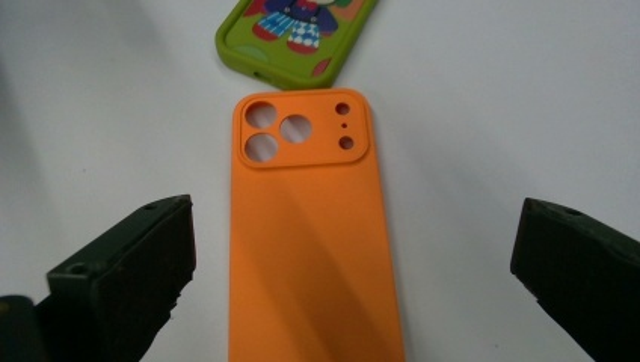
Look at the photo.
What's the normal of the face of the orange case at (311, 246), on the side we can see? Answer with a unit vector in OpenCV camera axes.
(-0.03, -0.31, -0.95)

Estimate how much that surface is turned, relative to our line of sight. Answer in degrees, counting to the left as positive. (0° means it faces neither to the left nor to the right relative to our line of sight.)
3

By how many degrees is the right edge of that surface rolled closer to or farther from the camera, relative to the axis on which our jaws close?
closer to the camera by 2 deg

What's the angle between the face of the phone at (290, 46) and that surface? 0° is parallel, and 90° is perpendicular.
2 deg

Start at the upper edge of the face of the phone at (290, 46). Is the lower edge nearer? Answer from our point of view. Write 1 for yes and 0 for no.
1

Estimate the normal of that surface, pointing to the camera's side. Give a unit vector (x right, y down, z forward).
(-0.02, -0.35, -0.94)

